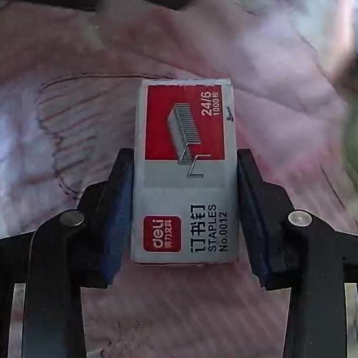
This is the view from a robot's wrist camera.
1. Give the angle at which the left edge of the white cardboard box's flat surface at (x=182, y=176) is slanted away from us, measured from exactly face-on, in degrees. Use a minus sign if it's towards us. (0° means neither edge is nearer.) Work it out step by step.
Normal (right, down, forward): x=-0.02, y=-0.13, z=-0.99
Result: 0
